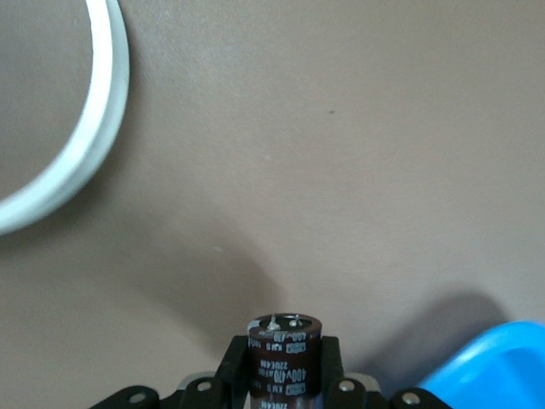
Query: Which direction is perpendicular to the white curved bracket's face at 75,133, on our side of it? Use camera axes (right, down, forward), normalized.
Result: [0.13, 0.08, -0.99]
